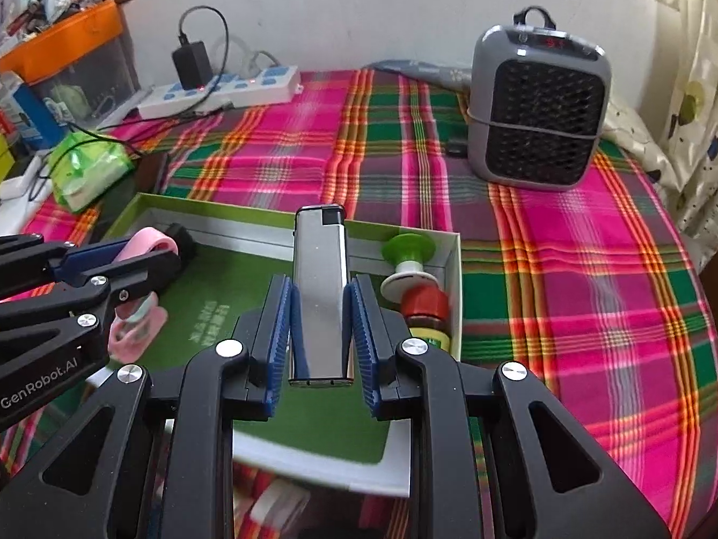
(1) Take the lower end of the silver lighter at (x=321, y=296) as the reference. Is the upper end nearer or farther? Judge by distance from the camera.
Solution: farther
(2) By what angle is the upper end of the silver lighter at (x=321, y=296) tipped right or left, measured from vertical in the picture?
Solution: 0°
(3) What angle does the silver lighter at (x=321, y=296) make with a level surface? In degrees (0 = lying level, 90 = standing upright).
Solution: 6°
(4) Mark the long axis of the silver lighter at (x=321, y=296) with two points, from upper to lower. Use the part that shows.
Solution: (x=320, y=204) and (x=321, y=386)
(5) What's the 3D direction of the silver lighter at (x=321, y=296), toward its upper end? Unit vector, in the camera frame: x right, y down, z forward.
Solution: [-0.07, -0.88, 0.48]
